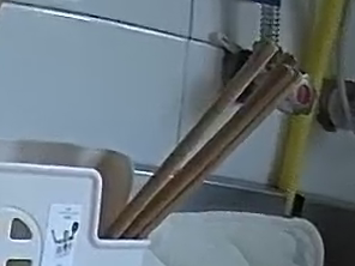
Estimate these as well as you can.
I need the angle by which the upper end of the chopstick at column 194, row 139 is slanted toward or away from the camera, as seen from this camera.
toward by 9°
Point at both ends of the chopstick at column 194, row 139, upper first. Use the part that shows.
column 275, row 43 and column 110, row 235
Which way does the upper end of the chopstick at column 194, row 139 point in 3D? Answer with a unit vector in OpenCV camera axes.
(0.65, -0.74, -0.16)
